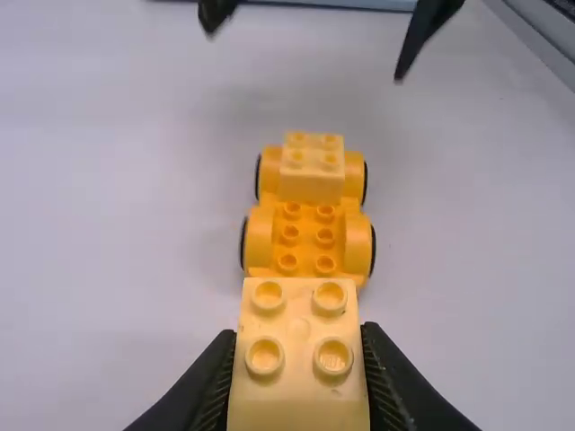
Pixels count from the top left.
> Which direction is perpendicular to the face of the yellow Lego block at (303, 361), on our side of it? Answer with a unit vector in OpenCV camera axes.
x=-0.02, y=-0.66, z=-0.75
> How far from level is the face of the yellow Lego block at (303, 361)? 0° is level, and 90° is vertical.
3°
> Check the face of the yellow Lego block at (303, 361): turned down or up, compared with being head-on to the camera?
up
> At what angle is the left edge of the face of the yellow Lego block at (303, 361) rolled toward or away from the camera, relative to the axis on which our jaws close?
0°
